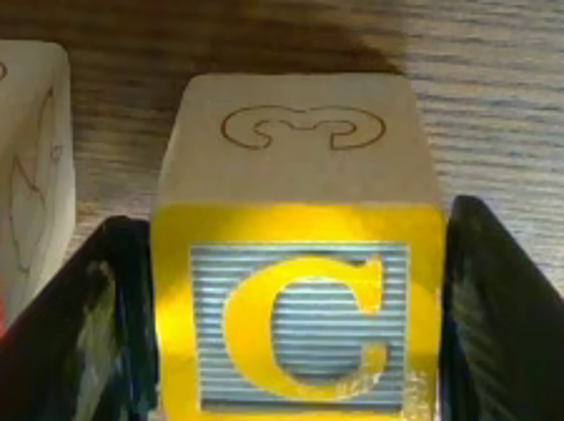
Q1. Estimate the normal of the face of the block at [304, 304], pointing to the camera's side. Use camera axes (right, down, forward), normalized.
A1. [-0.03, 0.49, -0.87]

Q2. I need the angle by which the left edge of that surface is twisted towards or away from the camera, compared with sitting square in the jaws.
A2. 2° away

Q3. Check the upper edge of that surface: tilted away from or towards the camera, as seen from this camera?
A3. towards

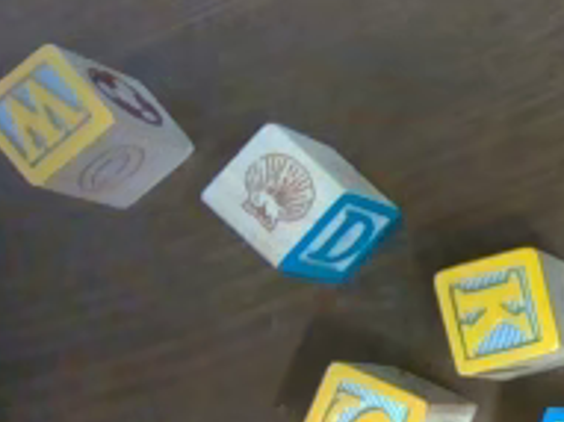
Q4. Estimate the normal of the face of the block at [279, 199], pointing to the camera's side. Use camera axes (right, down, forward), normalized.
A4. [-0.56, -0.18, -0.81]

